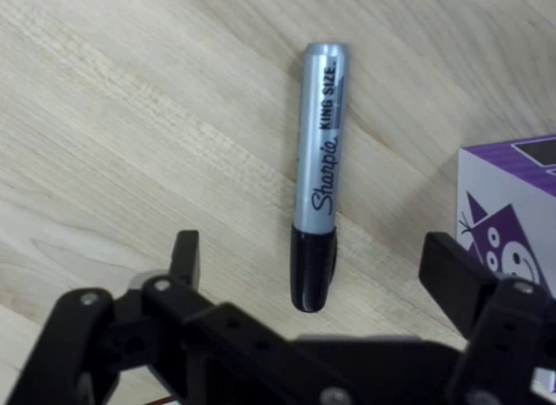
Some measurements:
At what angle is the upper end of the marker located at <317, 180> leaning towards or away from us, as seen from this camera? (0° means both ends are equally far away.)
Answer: 20 degrees towards us.
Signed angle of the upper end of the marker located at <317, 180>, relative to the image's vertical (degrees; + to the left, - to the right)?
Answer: -2
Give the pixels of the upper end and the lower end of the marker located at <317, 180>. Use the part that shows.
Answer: <323, 42> and <312, 312>
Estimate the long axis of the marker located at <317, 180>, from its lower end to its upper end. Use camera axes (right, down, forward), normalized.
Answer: x=0.00, y=-0.93, z=-0.36
